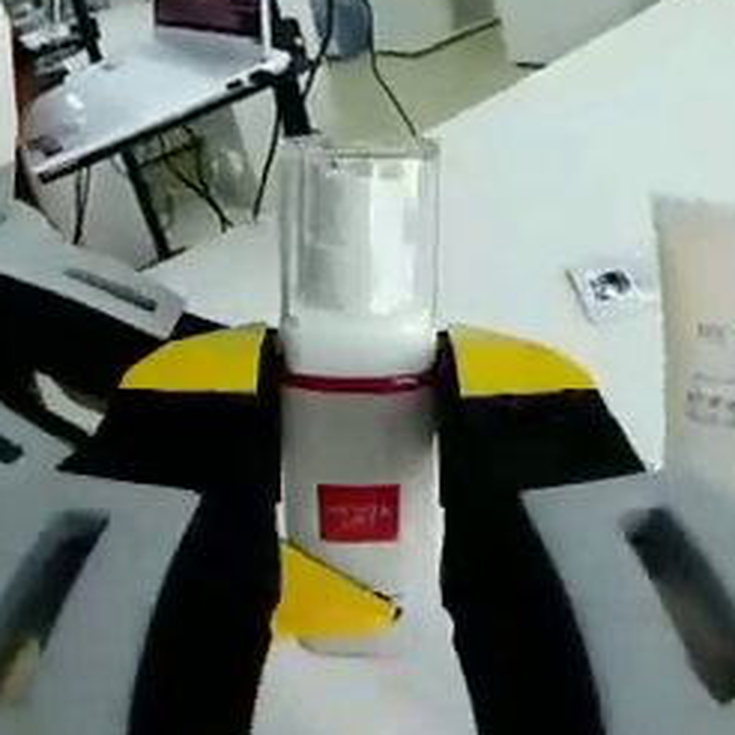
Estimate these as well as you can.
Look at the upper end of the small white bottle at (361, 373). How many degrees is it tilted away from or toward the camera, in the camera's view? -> Toward by 23 degrees.
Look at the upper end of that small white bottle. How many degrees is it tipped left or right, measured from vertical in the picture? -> 0 degrees.
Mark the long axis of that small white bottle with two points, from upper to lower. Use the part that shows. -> (360, 138) and (362, 603)
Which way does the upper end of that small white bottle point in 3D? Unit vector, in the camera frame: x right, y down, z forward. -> (0.00, -0.94, -0.33)
